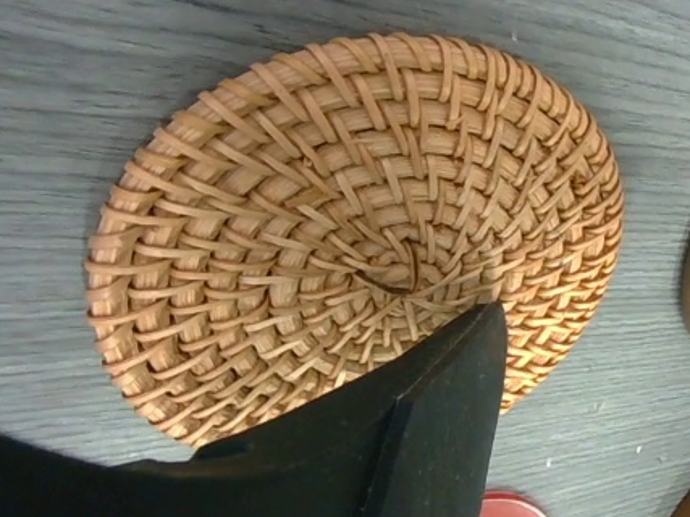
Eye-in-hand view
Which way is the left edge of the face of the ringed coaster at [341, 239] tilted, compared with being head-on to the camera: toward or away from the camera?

Toward

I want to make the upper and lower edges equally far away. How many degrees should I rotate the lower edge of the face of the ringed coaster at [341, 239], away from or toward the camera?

Turn it 30 deg toward the camera

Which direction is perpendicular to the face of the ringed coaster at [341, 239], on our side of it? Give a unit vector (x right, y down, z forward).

[0.21, 0.51, -0.83]

